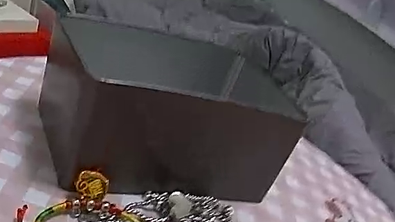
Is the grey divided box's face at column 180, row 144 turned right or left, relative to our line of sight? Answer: Right.
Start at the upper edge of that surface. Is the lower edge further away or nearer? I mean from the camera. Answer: Further away.
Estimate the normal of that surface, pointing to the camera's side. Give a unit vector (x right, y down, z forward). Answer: (0.39, 0.53, -0.75)
